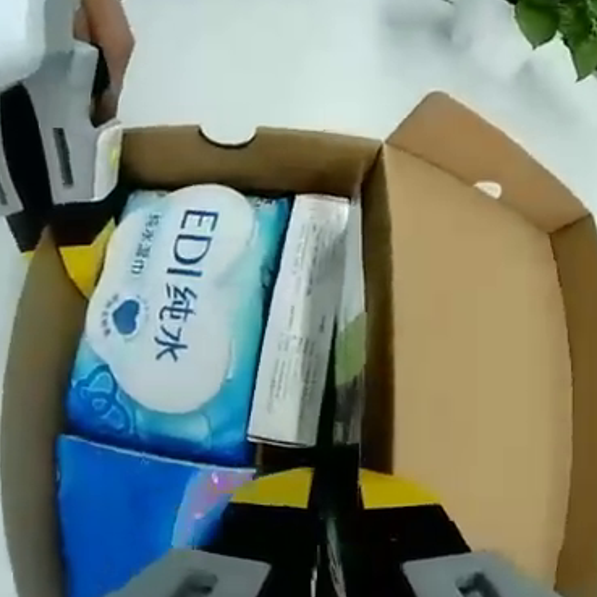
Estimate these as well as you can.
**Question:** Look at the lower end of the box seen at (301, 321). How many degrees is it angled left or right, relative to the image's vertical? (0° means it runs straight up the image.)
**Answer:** left by 11°

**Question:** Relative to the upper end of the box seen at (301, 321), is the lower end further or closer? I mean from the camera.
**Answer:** closer

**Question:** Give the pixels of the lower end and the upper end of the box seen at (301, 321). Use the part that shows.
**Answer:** (278, 446) and (326, 195)

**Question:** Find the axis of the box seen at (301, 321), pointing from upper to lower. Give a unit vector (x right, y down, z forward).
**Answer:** [-0.18, 0.91, -0.36]

